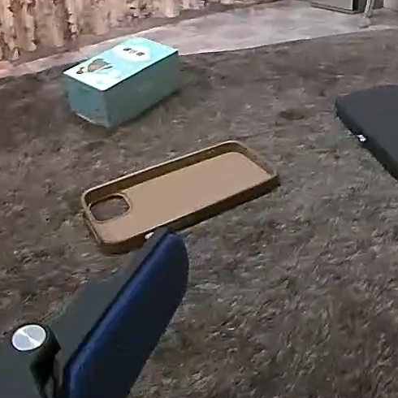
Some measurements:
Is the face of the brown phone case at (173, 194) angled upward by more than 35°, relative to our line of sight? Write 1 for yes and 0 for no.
1
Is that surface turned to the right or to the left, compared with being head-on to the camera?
Left
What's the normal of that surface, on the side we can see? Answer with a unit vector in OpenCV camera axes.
x=-0.15, y=-0.82, z=-0.55
